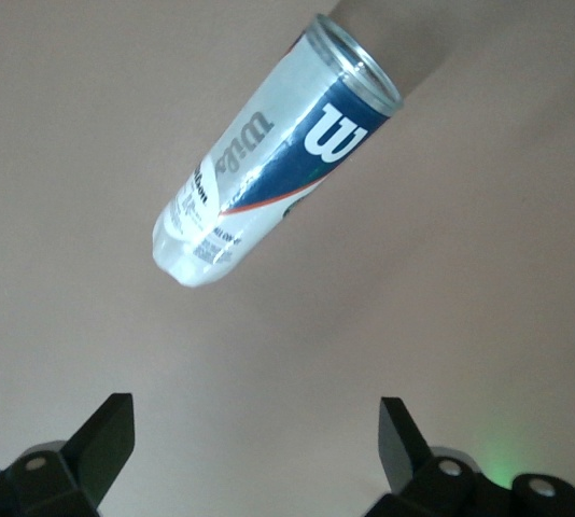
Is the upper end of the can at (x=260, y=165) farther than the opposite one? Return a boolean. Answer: false
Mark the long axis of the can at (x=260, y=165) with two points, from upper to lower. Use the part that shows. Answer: (x=362, y=48) and (x=167, y=273)
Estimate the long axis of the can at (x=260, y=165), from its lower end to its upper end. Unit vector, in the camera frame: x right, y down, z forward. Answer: x=0.63, y=-0.57, z=-0.53
